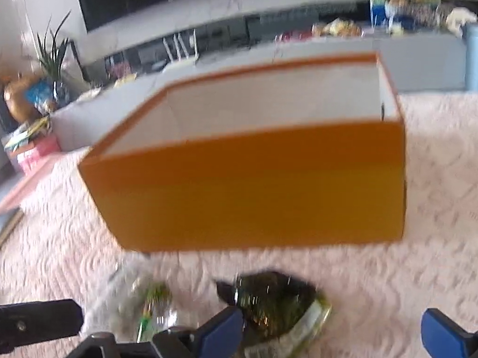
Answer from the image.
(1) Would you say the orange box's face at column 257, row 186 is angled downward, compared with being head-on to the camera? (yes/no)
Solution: yes
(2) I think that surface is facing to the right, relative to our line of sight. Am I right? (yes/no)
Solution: no
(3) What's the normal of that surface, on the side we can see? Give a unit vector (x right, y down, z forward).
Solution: (-0.25, 0.56, -0.79)
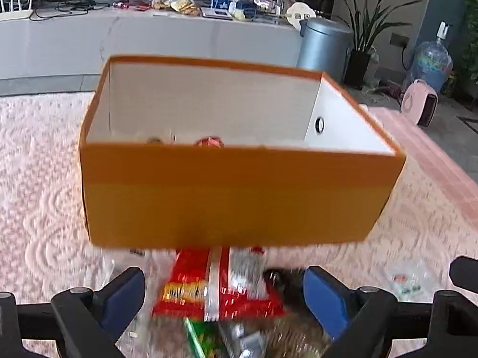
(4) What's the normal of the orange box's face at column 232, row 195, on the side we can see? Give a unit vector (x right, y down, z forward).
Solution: (0.19, 0.61, -0.77)
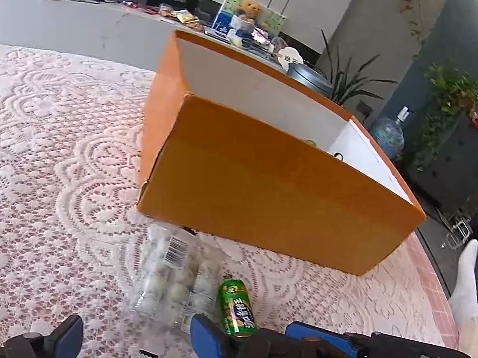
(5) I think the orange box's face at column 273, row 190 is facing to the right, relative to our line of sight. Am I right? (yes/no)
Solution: yes
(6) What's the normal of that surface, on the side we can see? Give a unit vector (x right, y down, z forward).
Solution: (0.15, 0.63, -0.76)
